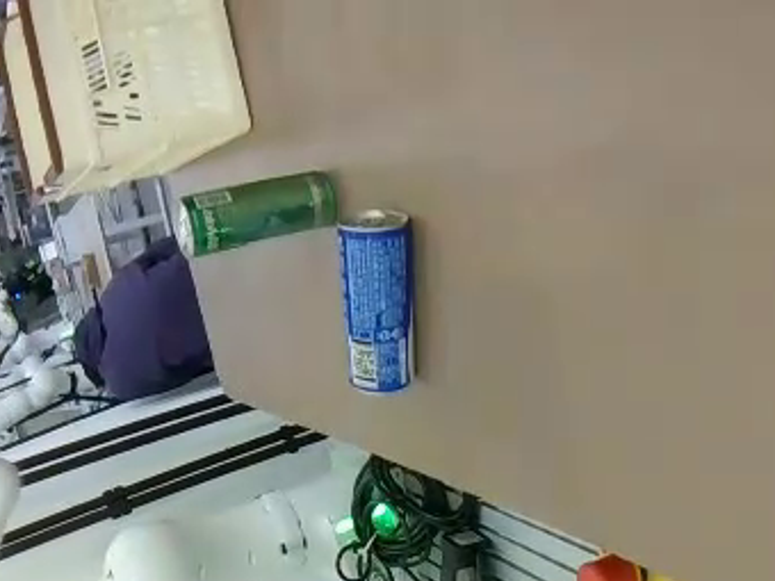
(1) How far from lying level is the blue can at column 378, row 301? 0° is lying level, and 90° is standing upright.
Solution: 1 degree
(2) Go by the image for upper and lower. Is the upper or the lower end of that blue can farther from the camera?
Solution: the lower end
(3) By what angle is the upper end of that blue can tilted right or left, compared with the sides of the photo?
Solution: left by 2 degrees
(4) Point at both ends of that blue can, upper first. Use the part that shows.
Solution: column 375, row 210 and column 381, row 393
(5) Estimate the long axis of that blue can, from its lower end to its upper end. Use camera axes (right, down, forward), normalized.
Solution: (-0.03, -0.94, -0.33)
